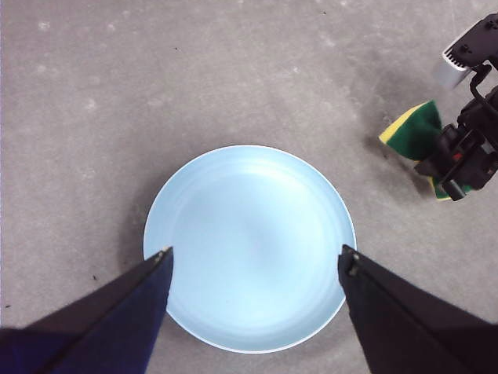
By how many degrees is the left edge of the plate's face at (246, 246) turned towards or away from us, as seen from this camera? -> towards by 5°
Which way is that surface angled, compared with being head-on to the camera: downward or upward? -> up
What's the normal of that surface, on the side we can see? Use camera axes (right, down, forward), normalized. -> x=0.09, y=-0.42, z=-0.90
